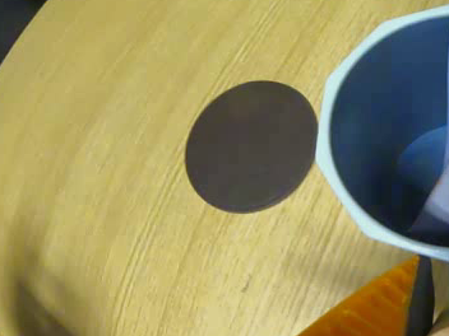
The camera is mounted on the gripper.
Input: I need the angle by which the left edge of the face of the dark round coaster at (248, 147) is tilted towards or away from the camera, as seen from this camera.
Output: away by 30°
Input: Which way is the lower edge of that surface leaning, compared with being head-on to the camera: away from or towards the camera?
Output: towards
